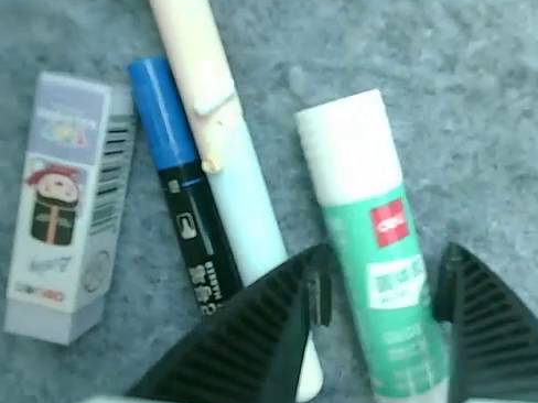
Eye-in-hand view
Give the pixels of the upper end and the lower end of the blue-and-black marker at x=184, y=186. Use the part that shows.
x=145, y=58 and x=221, y=309
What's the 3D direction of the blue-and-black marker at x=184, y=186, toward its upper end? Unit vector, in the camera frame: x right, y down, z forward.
[-0.28, -0.95, -0.11]
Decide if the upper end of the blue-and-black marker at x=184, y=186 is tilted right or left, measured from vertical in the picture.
Left.
